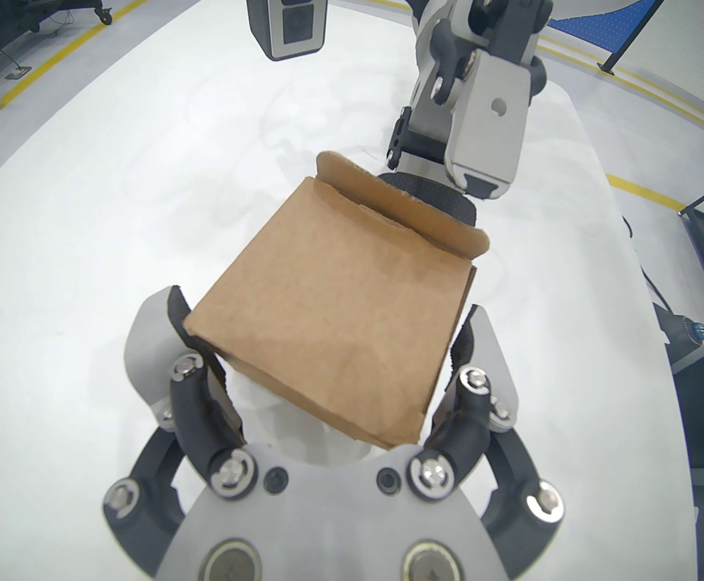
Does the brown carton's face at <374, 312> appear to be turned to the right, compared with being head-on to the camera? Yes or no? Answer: Yes.
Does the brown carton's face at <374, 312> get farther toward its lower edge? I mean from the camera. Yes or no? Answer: No.
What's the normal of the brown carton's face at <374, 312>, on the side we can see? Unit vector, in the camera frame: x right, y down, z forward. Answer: [0.22, -0.39, -0.89]
